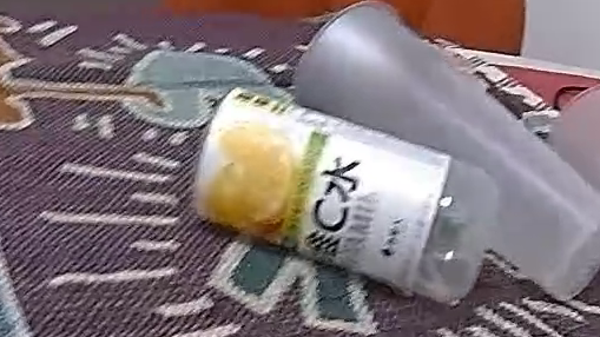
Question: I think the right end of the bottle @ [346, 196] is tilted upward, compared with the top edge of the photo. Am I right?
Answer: No.

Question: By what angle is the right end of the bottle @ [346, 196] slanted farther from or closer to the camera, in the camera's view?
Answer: 2° closer to the camera.

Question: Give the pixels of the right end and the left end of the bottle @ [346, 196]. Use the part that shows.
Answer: [485, 258] and [204, 138]

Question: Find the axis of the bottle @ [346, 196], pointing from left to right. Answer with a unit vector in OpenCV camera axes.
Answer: x=0.92, y=0.37, z=-0.10

